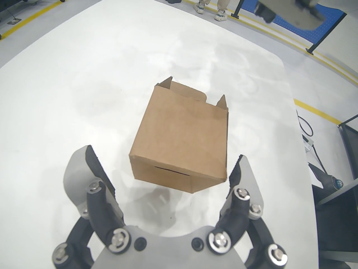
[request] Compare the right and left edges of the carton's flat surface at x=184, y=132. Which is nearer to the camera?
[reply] left
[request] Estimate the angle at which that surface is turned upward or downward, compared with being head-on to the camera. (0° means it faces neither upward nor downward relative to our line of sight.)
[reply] 33° up
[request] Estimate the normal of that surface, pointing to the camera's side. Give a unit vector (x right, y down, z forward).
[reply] [0.23, -0.52, -0.82]
